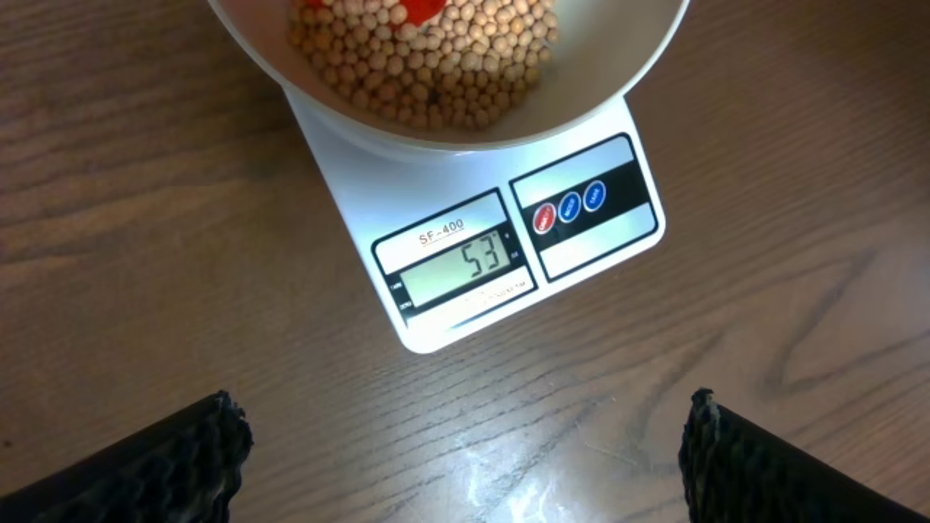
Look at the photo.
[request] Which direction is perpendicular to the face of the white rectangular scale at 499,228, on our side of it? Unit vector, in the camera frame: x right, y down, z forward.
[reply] (0.17, 0.11, -0.98)
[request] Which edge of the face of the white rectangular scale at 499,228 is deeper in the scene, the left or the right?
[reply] The right edge
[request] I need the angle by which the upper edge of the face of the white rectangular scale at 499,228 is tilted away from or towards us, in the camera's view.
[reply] Towards us by 3 deg
